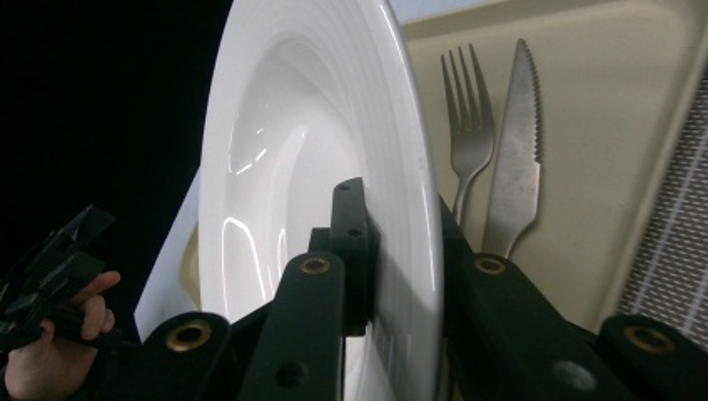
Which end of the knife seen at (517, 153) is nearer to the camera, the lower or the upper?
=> The lower end
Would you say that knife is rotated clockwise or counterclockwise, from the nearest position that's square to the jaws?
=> Clockwise
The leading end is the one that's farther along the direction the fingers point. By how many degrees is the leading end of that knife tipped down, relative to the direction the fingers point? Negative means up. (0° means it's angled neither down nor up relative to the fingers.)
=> -58
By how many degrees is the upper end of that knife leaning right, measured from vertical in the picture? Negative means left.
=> 5
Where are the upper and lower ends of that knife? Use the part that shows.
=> (527, 38) and (507, 258)
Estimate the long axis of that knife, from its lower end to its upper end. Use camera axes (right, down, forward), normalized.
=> [0.20, -0.95, 0.26]
